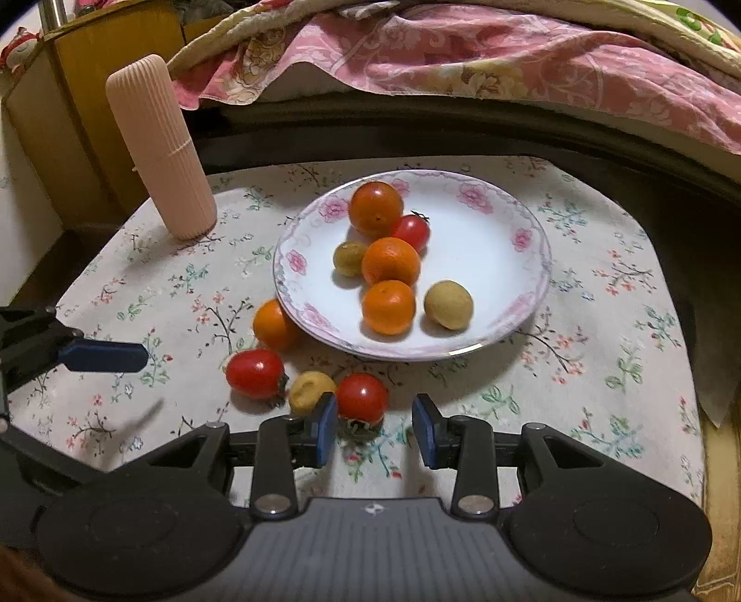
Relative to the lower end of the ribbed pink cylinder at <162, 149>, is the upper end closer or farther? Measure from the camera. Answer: Closer
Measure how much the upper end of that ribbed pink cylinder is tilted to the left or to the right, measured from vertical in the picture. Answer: 23 degrees left
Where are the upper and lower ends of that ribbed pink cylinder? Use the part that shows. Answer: <129, 64> and <202, 234>
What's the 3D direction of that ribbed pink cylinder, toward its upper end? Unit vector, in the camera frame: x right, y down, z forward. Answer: x=-0.10, y=-0.64, z=-0.76
